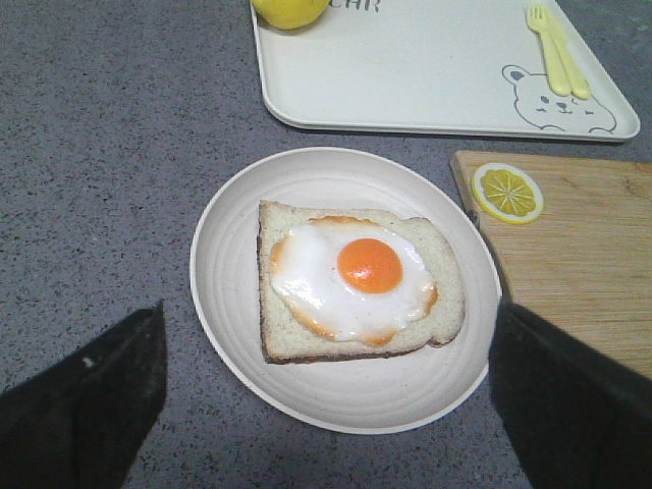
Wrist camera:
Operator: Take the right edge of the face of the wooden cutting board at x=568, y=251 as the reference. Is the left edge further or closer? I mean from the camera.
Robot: Closer.
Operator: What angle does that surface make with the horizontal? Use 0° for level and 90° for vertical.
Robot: 2°.
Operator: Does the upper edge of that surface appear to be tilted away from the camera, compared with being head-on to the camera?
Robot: Yes.
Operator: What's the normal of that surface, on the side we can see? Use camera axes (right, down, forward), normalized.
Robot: (0.24, -0.52, -0.82)
